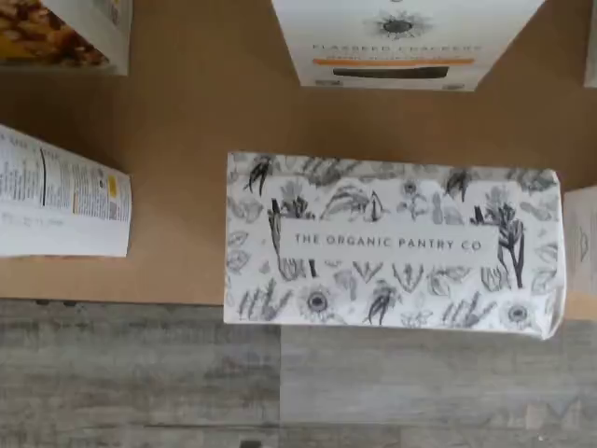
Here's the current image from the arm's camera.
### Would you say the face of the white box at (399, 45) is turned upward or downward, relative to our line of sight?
Down

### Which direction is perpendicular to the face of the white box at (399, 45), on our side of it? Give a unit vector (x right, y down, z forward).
x=-0.03, y=1.00, z=-0.04

